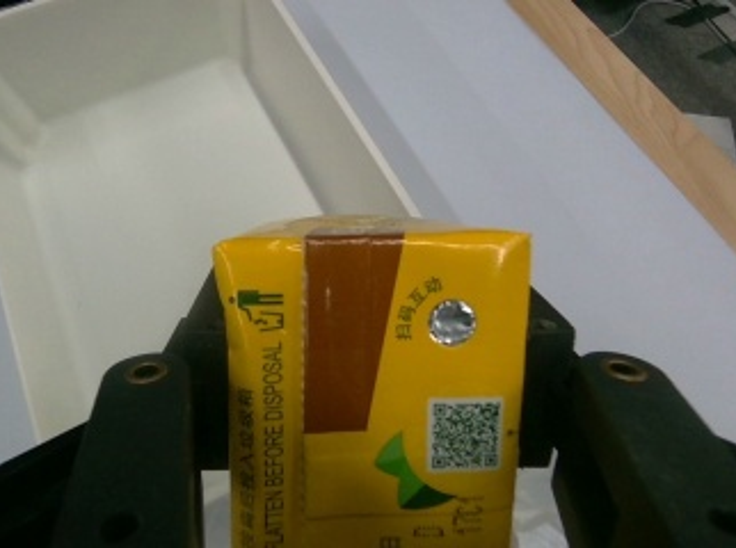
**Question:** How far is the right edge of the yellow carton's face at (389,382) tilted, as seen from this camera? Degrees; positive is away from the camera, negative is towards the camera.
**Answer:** 6

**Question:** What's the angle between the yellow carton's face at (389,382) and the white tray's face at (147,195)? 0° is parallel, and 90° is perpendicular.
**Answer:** 29°

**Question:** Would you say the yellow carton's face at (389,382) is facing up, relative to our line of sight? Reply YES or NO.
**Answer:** NO

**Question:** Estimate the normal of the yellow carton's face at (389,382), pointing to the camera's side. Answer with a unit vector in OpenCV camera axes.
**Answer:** x=0.07, y=0.13, z=-0.99

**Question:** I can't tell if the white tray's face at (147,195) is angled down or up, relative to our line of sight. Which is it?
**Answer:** up

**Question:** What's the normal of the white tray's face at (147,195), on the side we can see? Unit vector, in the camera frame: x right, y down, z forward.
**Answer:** x=0.07, y=-0.37, z=-0.92

